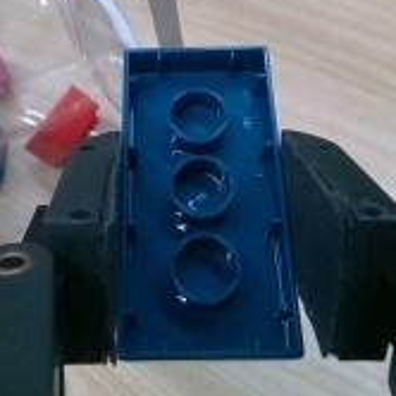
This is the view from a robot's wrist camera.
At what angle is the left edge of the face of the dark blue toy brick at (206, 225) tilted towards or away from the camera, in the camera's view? towards by 2°
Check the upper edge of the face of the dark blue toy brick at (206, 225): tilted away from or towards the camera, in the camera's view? away
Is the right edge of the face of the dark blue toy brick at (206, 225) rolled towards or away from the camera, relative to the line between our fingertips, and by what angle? towards by 3°
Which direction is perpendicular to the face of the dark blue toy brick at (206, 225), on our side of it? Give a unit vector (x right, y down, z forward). (0.02, -0.38, -0.92)
